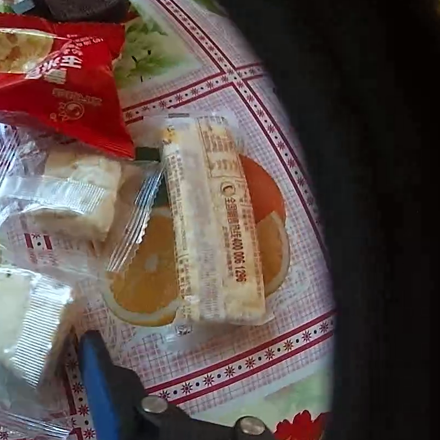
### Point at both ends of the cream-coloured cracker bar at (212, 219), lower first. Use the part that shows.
(221, 328) and (189, 111)

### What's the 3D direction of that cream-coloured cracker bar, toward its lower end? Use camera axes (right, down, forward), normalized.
[0.14, 0.94, -0.33]

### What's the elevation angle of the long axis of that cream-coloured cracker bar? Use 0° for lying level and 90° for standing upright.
0 degrees

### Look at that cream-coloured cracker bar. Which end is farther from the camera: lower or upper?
Upper

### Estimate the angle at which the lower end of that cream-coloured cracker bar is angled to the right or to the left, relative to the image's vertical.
Right by 8 degrees

